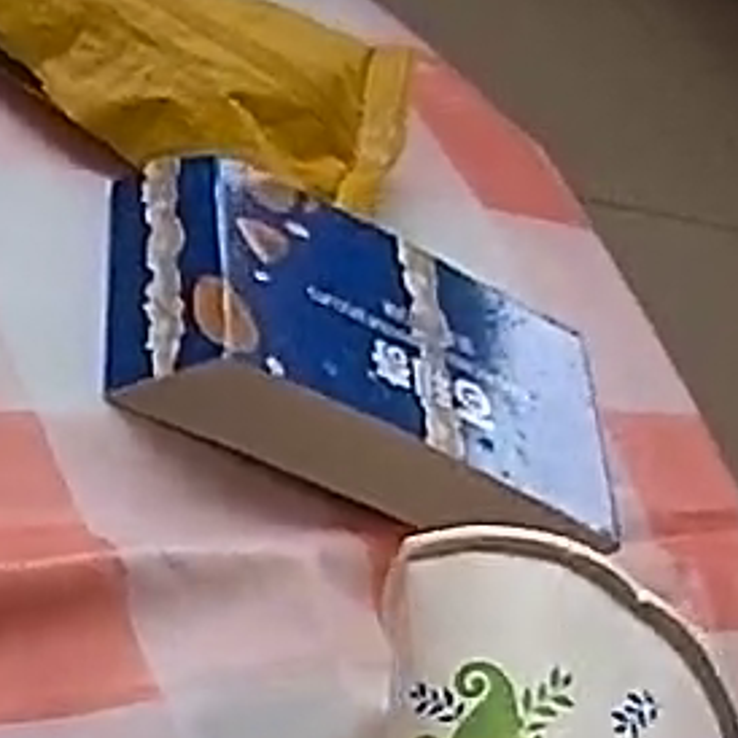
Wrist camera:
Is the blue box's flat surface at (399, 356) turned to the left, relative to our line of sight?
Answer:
nope
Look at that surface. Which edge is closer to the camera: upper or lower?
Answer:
lower
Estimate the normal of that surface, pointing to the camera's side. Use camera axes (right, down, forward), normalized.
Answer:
x=0.52, y=-0.63, z=-0.58
